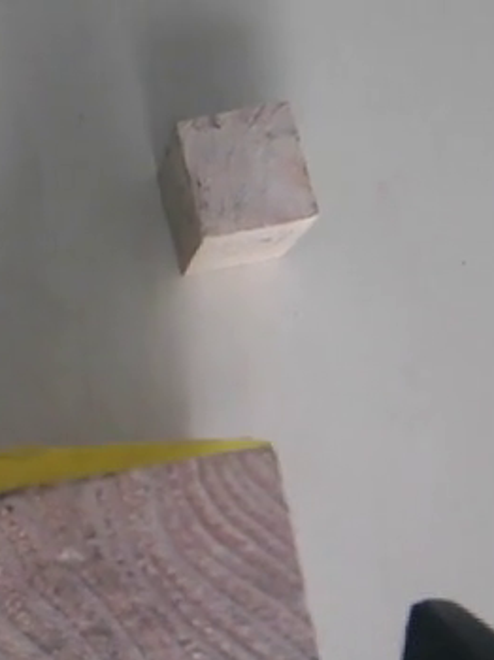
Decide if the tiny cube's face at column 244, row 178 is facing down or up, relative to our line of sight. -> Up
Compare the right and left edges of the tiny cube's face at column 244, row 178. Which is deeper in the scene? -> The right edge
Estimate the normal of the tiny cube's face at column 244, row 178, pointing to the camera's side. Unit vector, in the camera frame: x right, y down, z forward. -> x=0.22, y=-0.24, z=-0.95
